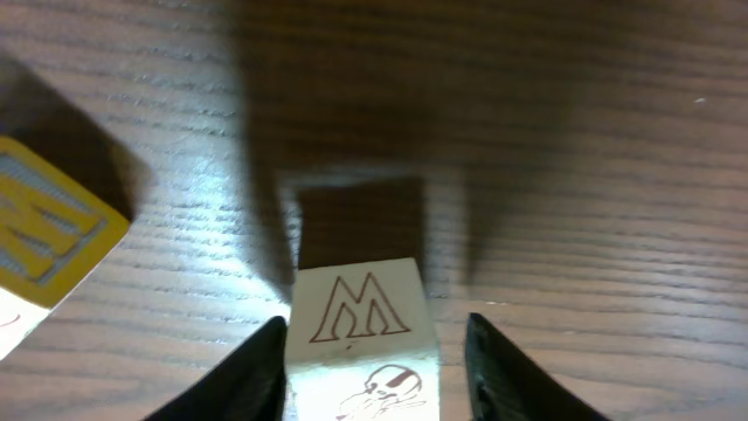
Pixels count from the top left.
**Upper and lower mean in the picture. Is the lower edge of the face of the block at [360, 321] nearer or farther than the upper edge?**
nearer

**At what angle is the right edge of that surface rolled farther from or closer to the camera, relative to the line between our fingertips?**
2° closer

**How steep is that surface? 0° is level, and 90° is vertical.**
85°

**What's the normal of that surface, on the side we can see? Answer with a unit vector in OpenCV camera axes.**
x=-0.04, y=-0.82, z=-0.56

